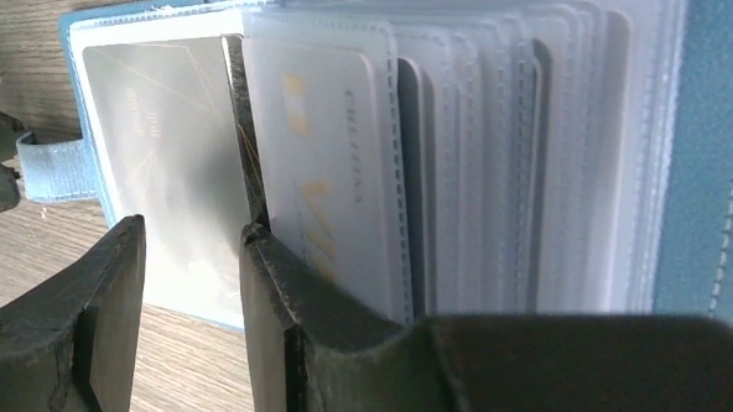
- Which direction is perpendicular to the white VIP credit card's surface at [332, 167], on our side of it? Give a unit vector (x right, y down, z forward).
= [-0.59, 0.36, -0.72]
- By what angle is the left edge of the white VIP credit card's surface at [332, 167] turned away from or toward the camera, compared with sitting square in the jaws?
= 52° away
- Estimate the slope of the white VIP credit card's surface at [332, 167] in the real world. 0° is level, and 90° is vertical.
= 14°
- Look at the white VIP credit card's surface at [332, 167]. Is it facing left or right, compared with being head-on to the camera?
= left
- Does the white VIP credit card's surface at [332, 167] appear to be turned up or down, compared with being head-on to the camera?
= down
